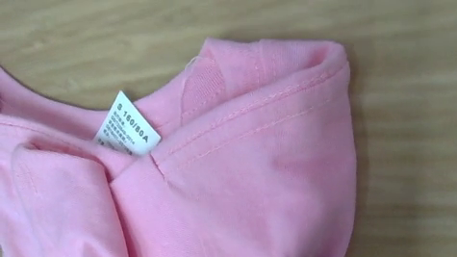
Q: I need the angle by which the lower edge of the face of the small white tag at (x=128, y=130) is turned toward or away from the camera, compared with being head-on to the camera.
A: 4° away
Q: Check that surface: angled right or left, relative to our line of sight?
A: Left
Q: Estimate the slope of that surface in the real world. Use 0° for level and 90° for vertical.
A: 1°
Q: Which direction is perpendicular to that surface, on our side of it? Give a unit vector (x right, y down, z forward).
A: (-0.57, 0.02, -0.82)
